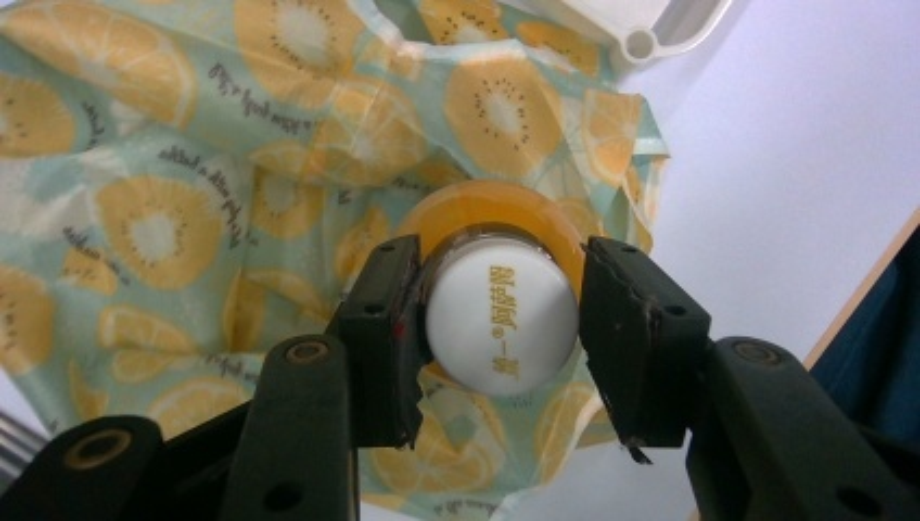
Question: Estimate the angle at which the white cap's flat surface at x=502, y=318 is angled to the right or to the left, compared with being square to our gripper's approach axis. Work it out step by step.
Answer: Normal (right, down, forward): x=-0.02, y=0.16, z=-0.99
Fingers: x=0.00, y=-0.30, z=0.95
Result: 1° to the left.

